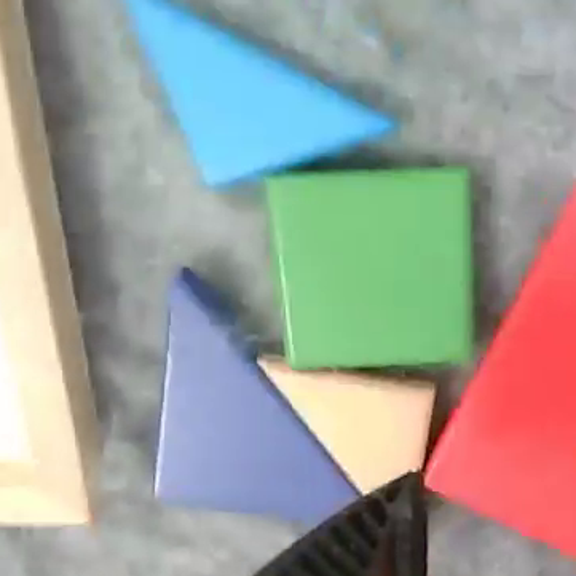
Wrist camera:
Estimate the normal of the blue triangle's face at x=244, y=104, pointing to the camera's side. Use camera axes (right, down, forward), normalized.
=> [-0.23, 0.29, -0.93]
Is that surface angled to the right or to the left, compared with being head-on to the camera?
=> left
